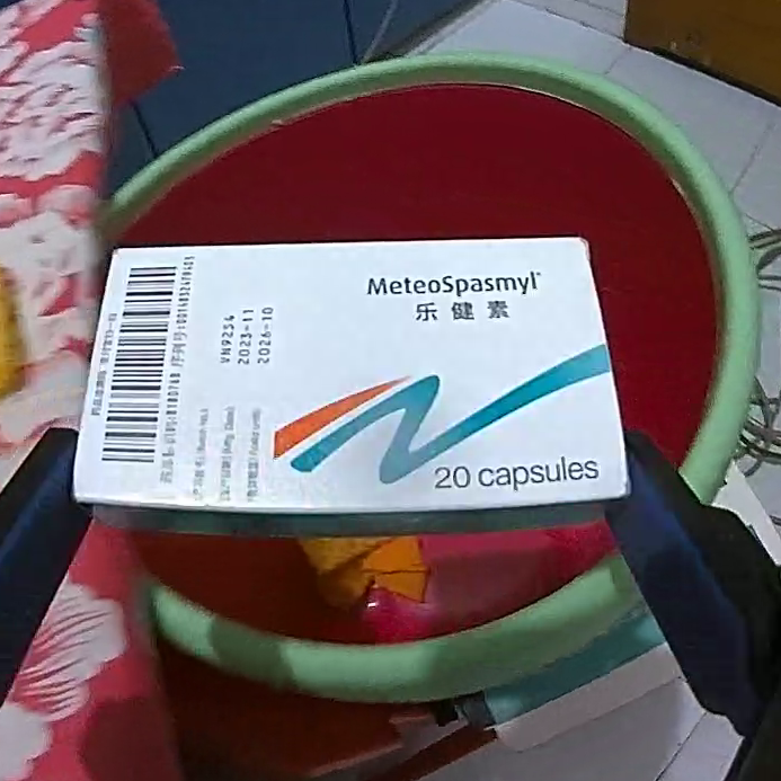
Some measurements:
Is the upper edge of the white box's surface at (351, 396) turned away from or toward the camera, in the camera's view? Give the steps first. Normal (right, down, forward): x=0.01, y=-0.39, z=-0.92
Result: away
